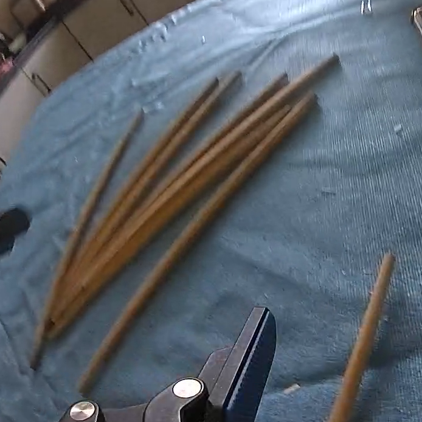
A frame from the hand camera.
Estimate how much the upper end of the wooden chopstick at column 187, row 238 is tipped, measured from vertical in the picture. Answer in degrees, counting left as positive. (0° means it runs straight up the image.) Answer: -39
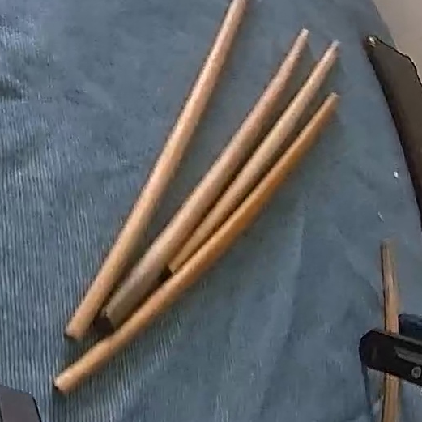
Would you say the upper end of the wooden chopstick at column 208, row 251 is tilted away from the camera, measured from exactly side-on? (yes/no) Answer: Yes
